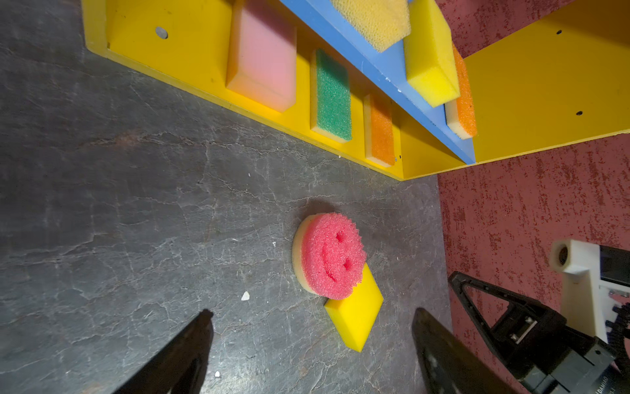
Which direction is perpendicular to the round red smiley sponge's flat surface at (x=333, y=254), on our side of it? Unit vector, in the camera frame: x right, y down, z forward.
[0.66, -0.15, -0.73]
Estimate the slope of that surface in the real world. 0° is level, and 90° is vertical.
1°.
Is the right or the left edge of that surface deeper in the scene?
The right edge.
